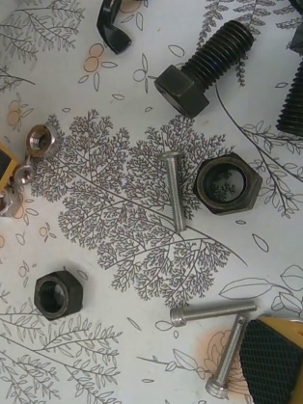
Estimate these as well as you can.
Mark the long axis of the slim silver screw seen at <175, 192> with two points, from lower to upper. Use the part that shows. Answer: <181, 232> and <169, 151>
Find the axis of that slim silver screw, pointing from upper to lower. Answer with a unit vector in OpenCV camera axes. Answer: [0.13, 0.99, -0.05]
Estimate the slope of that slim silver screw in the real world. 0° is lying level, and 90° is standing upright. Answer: 5 deg.
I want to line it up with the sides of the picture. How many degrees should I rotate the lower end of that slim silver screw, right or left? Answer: Turn it 8 deg left.
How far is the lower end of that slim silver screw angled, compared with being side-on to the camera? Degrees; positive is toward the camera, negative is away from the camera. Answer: 4
